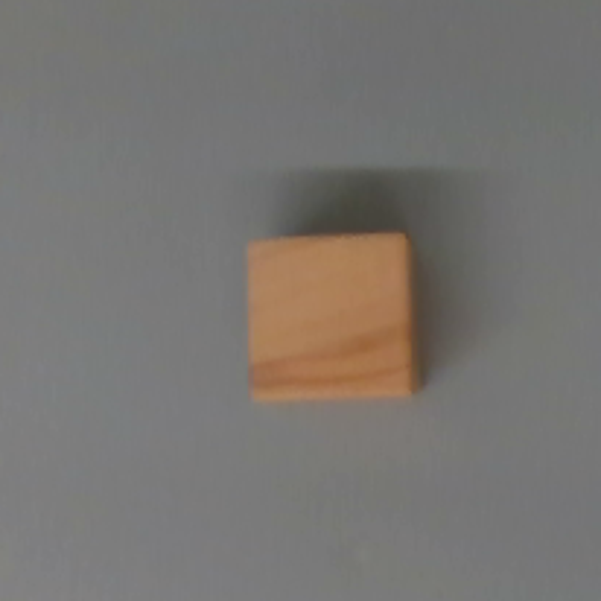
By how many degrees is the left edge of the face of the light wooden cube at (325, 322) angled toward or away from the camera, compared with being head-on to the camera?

away from the camera by 6°

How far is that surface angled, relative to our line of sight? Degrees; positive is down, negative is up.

-1

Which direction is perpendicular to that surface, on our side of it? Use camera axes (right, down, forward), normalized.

(-0.13, -0.03, -0.99)

